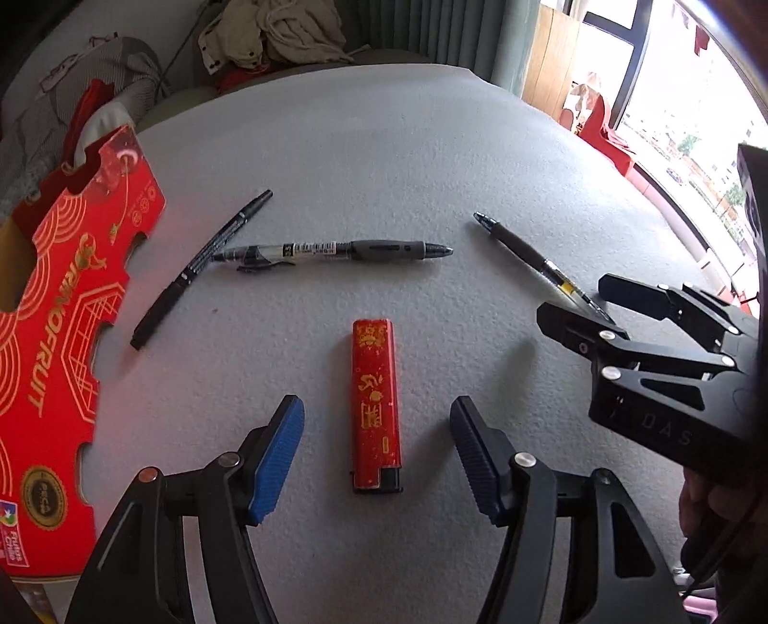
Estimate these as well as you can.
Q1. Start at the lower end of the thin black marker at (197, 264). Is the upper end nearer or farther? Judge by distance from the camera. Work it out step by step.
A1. Ends: upper (271, 190); lower (134, 347)
Axis, lower to upper (right, down, forward): (0.43, -0.76, 0.49)
Result: farther

